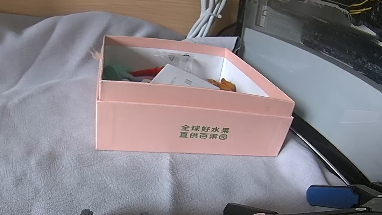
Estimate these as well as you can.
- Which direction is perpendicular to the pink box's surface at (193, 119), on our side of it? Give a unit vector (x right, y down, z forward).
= [0.27, 0.41, -0.87]
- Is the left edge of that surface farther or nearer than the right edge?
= nearer
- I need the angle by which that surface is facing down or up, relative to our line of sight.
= down by 28°
